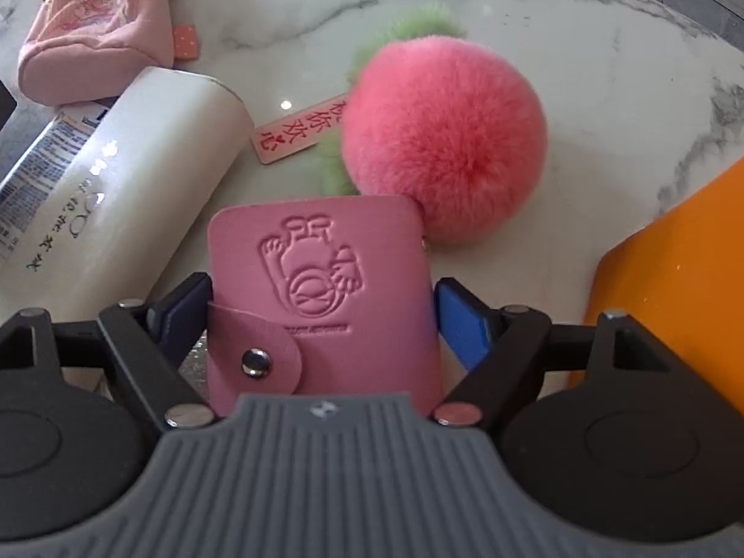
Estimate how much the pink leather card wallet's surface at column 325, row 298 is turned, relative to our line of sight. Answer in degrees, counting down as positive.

-6

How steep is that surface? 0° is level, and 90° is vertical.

5°

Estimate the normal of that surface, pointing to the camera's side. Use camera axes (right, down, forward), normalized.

x=0.12, y=-0.15, z=-0.98

